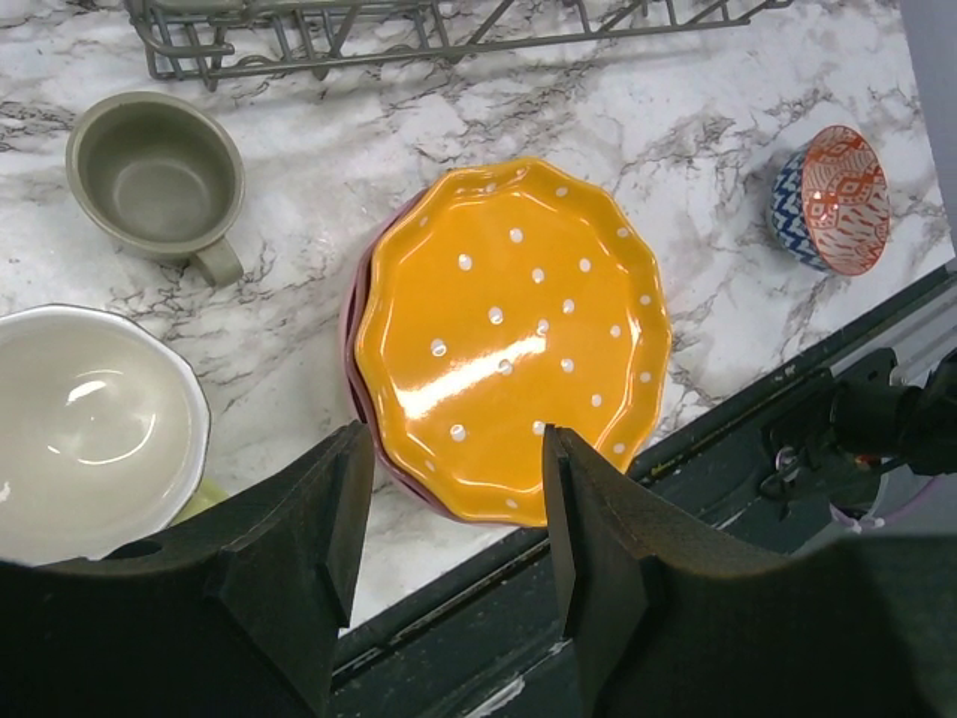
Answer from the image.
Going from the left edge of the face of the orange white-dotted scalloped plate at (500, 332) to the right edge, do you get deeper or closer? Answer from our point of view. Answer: deeper
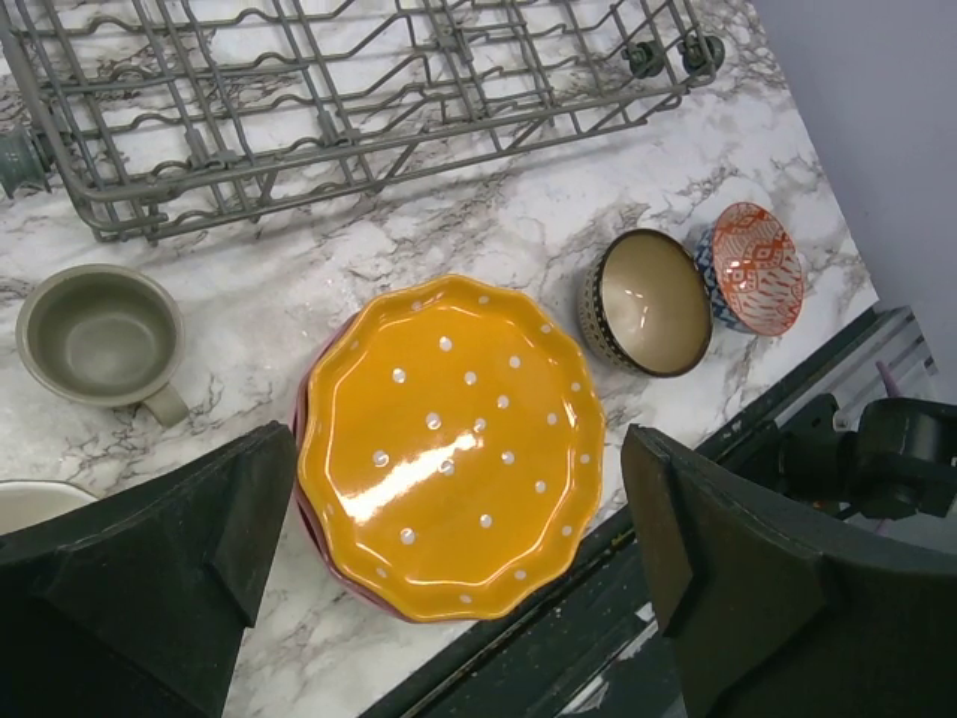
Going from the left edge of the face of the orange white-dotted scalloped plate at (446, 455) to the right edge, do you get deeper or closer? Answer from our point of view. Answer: deeper
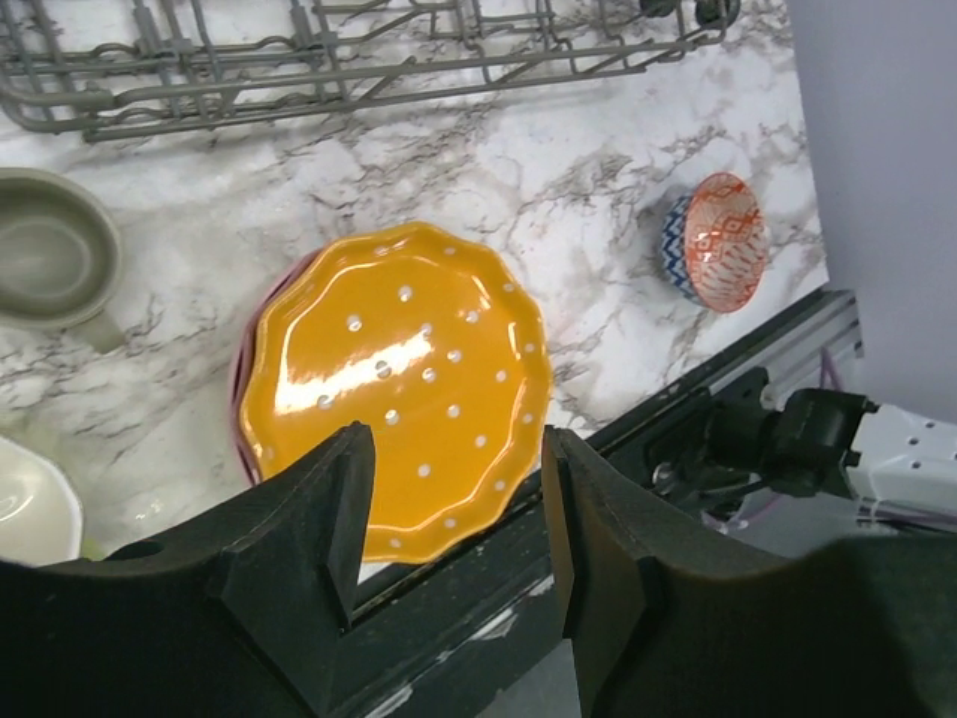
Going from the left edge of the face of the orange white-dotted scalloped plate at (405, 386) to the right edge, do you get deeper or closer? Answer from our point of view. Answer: deeper
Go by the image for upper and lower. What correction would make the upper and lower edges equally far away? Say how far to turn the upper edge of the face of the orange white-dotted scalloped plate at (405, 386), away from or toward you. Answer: turn it away from me by 8 degrees
